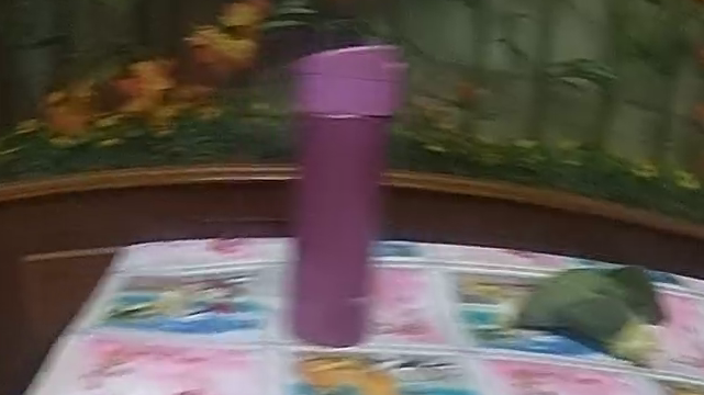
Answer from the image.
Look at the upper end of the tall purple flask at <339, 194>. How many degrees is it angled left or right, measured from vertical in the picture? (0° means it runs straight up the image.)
right by 4 deg
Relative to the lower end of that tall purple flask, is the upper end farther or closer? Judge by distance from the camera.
closer
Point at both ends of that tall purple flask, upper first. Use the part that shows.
<349, 43> and <330, 347>
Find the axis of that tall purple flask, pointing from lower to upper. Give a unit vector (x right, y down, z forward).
x=0.07, y=-0.97, z=-0.22
